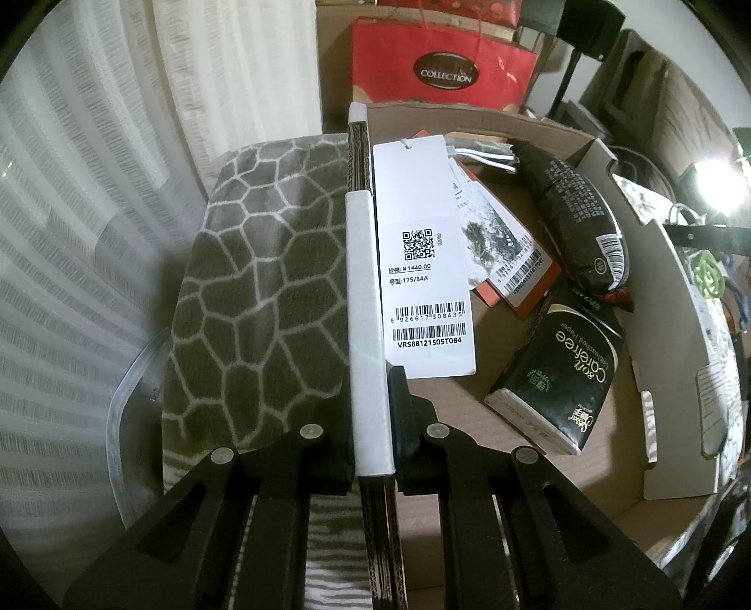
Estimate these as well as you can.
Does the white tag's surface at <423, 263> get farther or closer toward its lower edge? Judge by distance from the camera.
closer

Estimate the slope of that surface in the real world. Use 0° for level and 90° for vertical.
22°

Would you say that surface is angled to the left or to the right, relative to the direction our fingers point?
left

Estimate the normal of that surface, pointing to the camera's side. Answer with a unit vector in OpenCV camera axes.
x=-0.24, y=-0.12, z=-0.96

